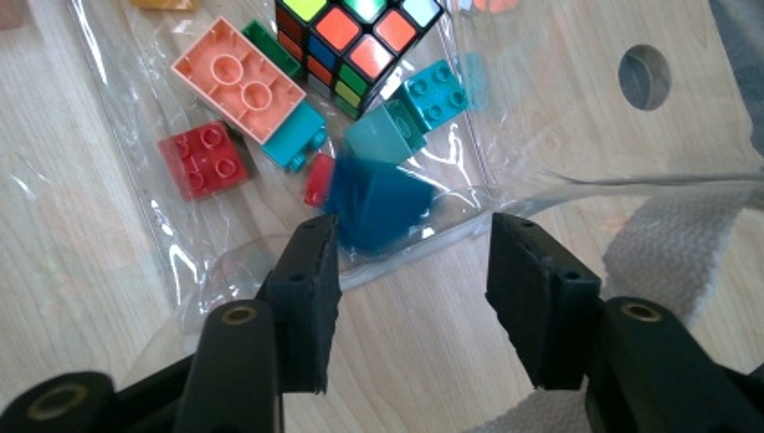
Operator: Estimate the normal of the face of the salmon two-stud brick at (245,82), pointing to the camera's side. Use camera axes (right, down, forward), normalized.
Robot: x=0.28, y=0.11, z=-0.95
